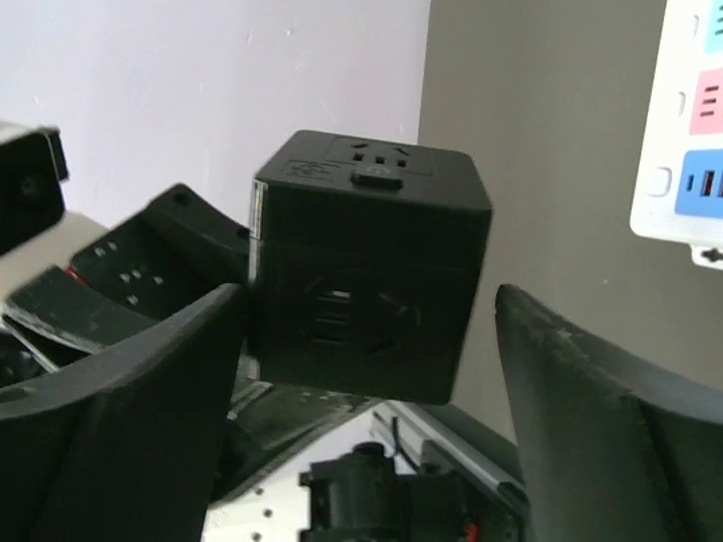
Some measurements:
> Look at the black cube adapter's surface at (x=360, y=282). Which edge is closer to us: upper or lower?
the upper edge
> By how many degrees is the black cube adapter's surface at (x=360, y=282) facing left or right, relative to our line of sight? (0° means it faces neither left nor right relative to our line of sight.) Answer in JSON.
{"direction": "left", "degrees": 6}
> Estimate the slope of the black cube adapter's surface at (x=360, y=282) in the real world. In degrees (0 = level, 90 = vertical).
74°
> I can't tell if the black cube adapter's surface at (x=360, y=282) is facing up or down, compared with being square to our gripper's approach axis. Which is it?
up
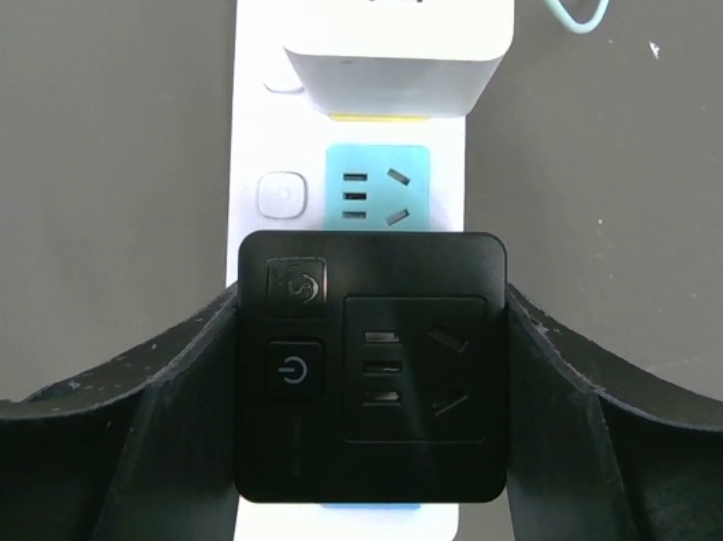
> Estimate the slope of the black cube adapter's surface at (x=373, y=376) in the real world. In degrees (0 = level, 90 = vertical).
4°
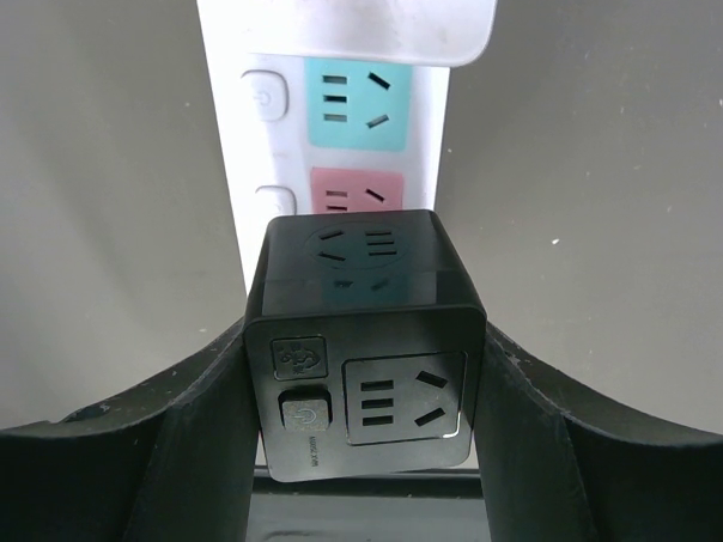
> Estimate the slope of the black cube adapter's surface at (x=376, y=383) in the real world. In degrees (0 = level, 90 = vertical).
14°
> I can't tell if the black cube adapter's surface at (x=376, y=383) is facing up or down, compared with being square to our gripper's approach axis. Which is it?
up
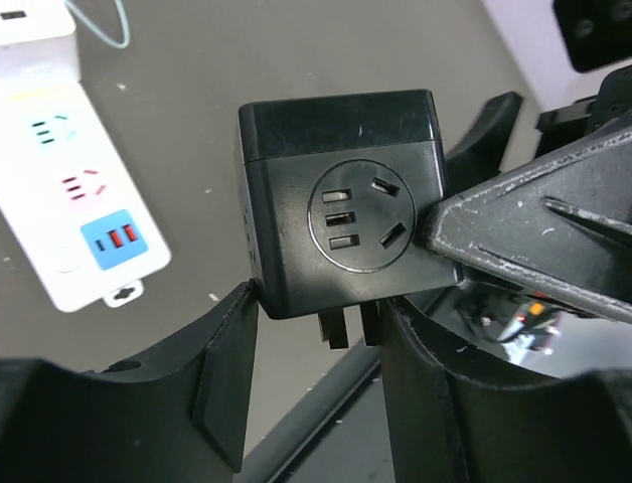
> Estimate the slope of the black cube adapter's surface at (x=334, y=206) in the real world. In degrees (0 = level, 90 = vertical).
21°
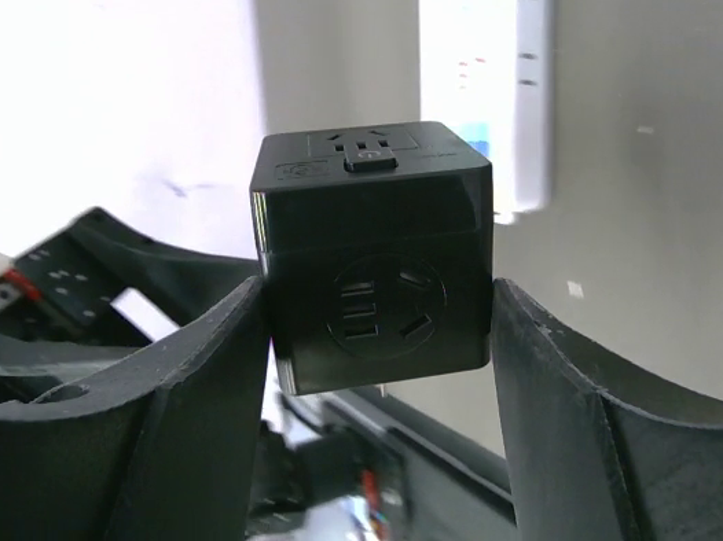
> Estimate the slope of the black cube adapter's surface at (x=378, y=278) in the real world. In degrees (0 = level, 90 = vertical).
70°
